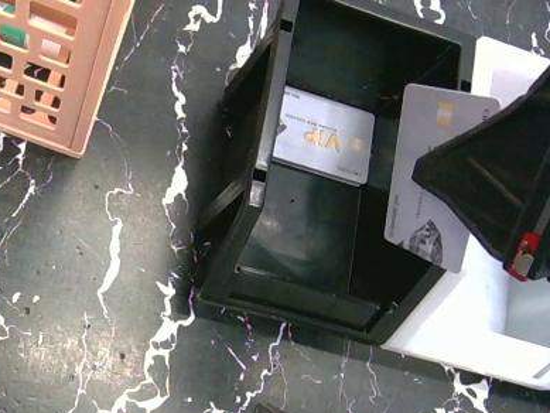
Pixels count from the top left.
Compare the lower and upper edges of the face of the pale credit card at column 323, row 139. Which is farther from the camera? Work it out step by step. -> Normal (right, down, forward): [0.44, -0.32, -0.84]
Result: the upper edge
